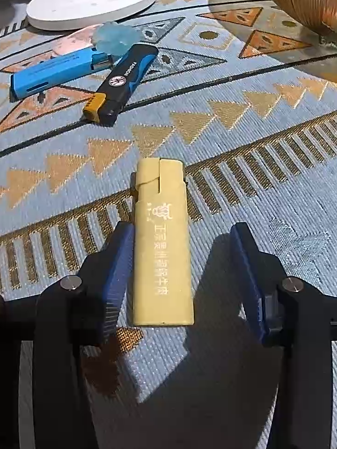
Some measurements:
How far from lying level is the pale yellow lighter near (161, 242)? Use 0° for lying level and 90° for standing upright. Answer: 3°.
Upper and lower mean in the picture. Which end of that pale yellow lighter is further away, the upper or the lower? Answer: The upper end.
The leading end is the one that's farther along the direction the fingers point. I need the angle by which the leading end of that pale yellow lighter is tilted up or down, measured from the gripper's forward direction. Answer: Up by 41°.
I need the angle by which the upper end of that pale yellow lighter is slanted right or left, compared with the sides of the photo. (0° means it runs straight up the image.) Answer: Left by 1°.
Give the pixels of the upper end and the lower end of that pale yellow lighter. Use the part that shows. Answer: (160, 157) and (163, 325)
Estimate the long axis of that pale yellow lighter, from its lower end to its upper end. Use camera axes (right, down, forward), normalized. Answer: x=-0.02, y=-0.94, z=0.35
